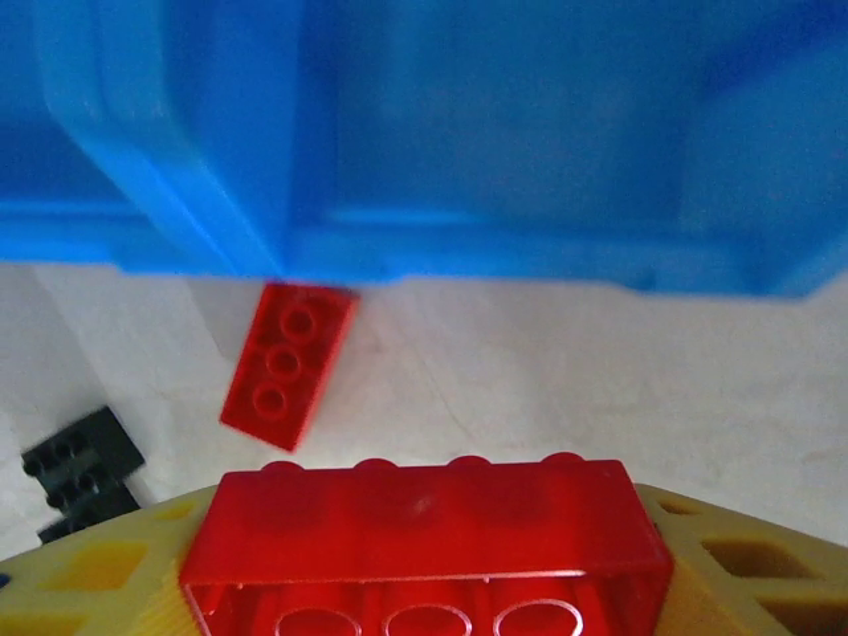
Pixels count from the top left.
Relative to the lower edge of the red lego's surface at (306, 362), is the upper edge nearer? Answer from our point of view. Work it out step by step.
Normal (right, down, forward): (-0.12, 0.13, -0.98)
Result: Yes
